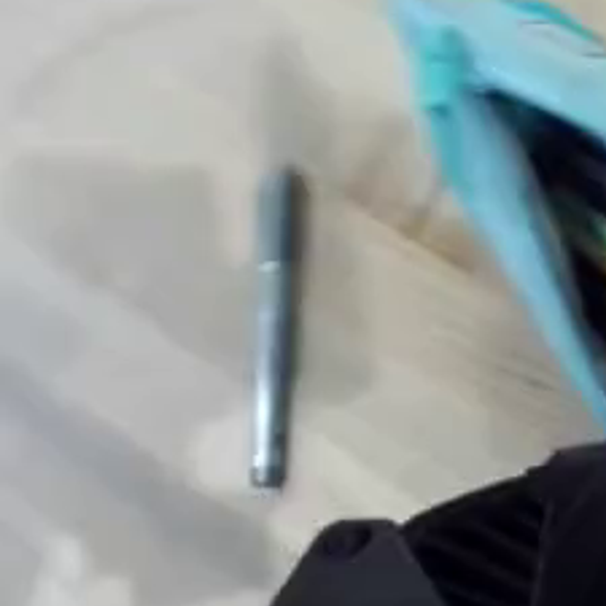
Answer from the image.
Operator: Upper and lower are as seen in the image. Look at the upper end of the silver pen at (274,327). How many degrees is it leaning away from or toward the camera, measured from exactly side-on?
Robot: away from the camera by 12°
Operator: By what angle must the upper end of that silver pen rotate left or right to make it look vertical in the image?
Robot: turn it left by 3°
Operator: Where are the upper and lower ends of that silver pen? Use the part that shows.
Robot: (282,167) and (267,486)
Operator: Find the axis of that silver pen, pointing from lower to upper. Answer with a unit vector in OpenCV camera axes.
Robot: [0.06, -0.97, 0.23]
